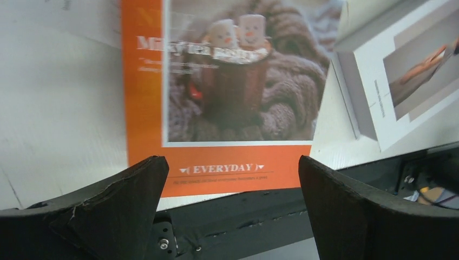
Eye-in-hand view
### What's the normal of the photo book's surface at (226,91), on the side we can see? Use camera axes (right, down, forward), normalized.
x=0.26, y=0.35, z=-0.90

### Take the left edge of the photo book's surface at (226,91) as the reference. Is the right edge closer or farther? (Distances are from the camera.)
farther

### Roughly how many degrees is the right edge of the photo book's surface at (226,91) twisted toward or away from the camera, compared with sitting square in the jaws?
away by 16°

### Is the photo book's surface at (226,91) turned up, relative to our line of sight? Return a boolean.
false

